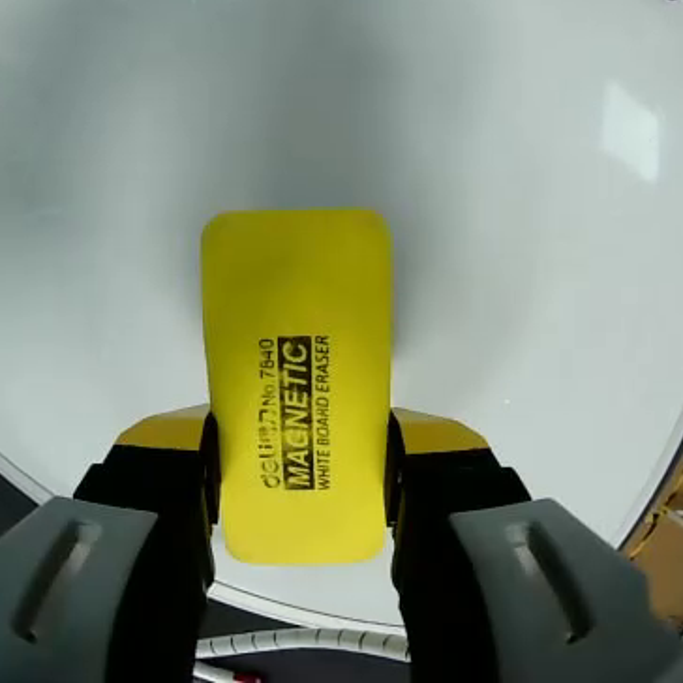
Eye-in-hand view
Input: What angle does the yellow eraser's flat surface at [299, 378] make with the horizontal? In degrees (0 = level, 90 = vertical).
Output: 7 degrees
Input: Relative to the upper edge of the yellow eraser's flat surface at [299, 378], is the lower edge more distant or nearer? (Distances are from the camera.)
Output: more distant
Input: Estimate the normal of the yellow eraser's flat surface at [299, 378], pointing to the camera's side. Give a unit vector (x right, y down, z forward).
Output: x=0.11, y=0.10, z=-0.99
